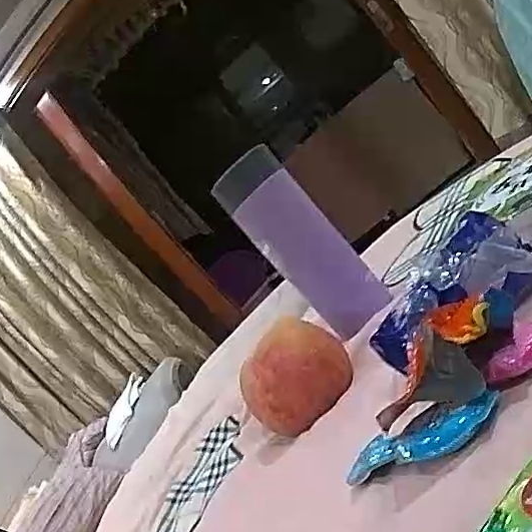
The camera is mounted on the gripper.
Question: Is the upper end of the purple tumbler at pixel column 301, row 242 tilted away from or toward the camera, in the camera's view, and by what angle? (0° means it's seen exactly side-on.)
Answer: toward by 2 degrees

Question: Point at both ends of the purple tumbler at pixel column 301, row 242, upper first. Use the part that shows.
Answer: column 232, row 165 and column 373, row 319

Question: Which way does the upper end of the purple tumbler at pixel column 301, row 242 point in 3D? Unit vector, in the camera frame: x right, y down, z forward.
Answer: [-0.70, -0.71, -0.02]

